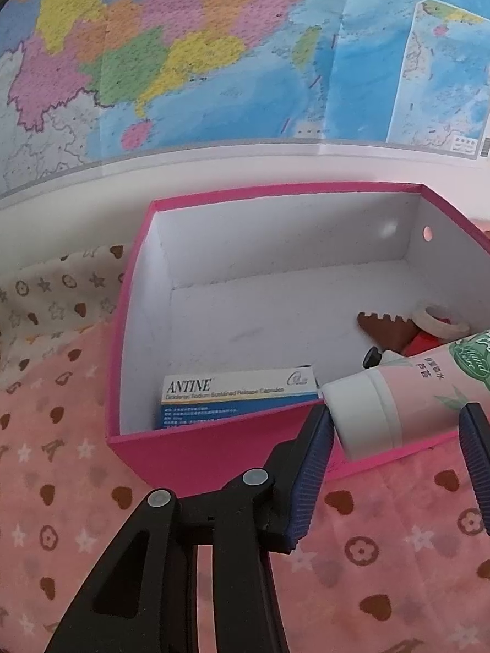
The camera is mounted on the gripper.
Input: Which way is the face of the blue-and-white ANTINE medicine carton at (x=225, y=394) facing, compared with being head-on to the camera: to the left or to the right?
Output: left
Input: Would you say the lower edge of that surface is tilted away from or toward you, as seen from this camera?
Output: toward
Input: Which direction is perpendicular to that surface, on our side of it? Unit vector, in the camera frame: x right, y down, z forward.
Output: (-0.11, -0.70, -0.71)
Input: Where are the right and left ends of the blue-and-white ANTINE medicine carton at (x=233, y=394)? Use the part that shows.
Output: (x=317, y=381) and (x=150, y=405)
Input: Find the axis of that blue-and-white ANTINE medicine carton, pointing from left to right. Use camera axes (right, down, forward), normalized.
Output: (0.99, -0.12, -0.03)
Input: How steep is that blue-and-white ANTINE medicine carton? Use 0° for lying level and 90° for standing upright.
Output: 1°
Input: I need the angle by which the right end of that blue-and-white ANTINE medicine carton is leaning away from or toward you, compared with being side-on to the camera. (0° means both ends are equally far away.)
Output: toward by 6°
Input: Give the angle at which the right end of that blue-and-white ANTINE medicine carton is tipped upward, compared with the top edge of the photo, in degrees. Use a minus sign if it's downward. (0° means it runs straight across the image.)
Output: 8
